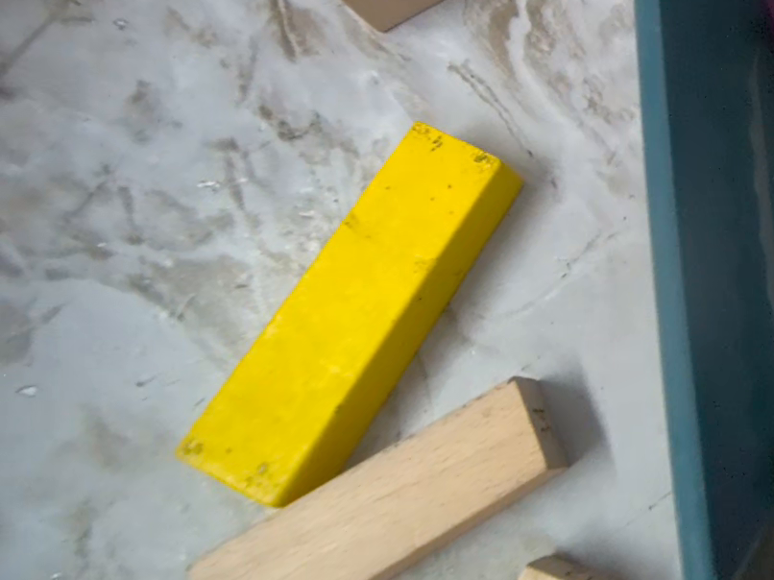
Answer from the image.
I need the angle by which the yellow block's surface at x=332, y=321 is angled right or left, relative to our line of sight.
Left by 36 degrees
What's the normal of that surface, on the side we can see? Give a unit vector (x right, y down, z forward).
(-0.54, -0.22, -0.81)
